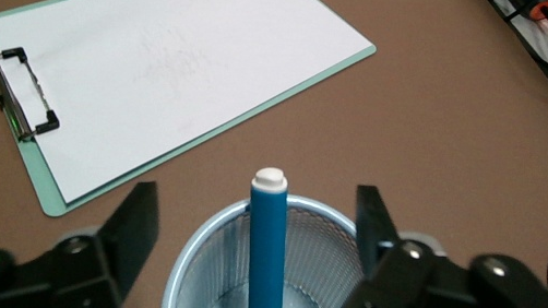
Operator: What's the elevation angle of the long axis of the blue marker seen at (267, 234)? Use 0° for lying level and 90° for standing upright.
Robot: 55 deg
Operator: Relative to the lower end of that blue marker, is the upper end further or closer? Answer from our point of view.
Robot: closer
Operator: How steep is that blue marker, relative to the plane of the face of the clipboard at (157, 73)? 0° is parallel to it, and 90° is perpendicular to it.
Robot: 55 deg
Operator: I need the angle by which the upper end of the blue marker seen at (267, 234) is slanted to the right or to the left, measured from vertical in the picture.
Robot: to the right by 2 deg
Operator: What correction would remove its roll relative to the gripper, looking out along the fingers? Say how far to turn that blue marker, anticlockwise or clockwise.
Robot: turn it anticlockwise by 3 deg
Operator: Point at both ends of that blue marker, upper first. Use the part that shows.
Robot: (269, 168) and (265, 307)
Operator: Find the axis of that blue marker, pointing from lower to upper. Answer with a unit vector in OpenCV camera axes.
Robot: (0.02, -0.93, -0.37)
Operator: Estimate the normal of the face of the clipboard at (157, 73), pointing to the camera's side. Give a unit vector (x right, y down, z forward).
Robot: (0.12, -0.56, -0.82)
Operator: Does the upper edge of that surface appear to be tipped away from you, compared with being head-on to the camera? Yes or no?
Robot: yes
